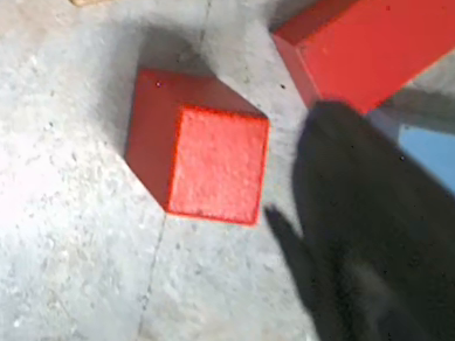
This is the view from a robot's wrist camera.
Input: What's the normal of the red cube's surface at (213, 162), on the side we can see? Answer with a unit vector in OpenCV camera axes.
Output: (0.47, 0.39, -0.79)
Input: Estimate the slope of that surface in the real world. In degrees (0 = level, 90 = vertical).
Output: 2 degrees
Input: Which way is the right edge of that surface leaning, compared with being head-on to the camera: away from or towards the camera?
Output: away
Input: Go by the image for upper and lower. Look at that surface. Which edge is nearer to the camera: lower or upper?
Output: upper
